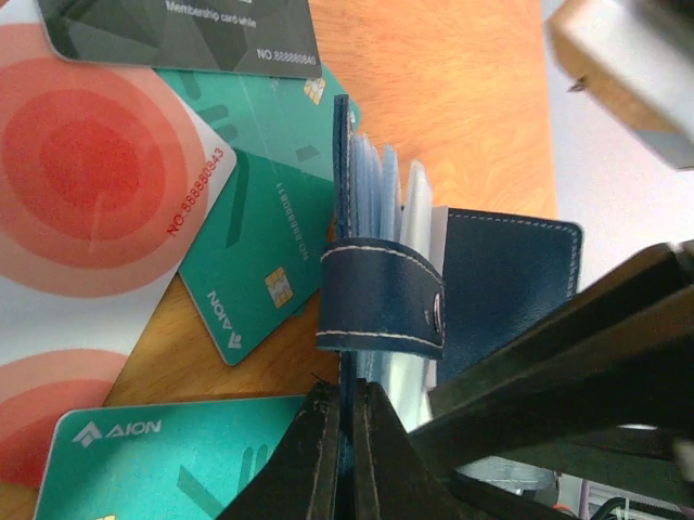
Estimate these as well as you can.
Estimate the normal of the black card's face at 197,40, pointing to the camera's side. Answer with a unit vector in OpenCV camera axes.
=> x=0.80, y=-0.02, z=-0.60
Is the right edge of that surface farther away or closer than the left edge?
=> Farther away
